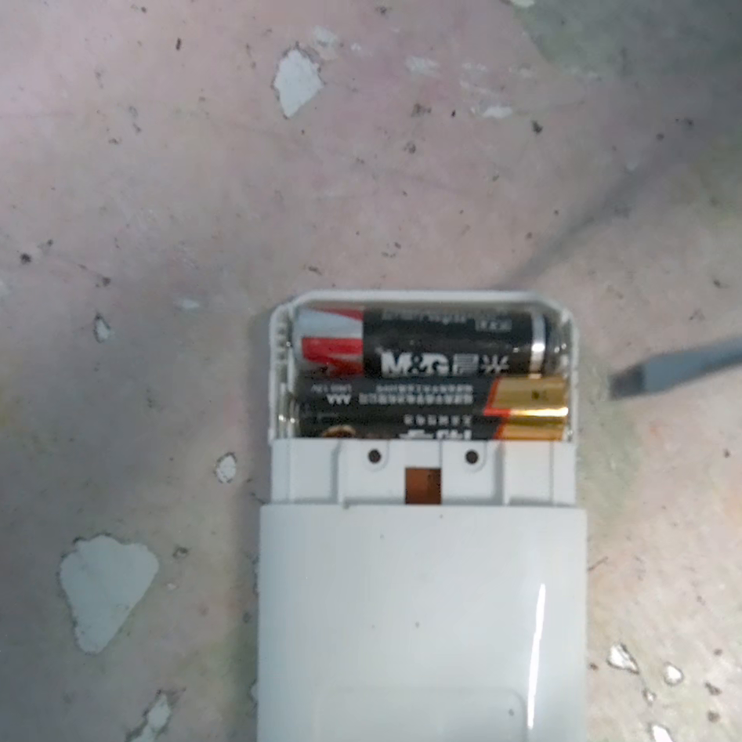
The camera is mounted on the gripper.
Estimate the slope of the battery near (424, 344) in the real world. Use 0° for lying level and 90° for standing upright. 1 deg
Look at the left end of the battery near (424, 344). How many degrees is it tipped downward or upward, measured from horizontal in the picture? 1 deg upward
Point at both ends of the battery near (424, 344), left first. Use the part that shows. (292, 342) and (555, 347)
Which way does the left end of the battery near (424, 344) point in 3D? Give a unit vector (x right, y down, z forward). x=-1.00, y=-0.01, z=0.08
